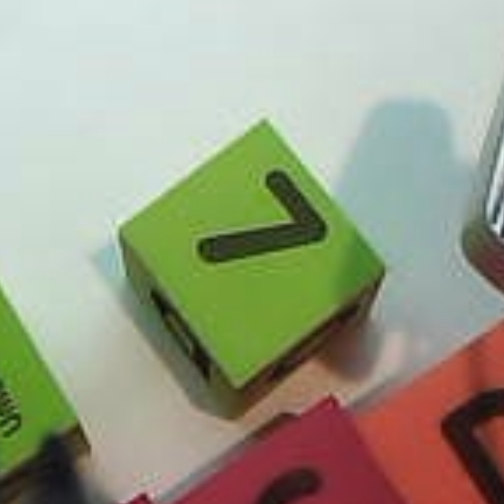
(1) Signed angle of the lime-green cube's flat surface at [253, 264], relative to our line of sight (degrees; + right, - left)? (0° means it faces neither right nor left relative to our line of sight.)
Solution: 2
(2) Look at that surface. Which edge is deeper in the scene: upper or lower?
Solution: the upper edge
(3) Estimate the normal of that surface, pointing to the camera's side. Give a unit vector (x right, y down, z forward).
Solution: [0.03, -0.23, -0.97]
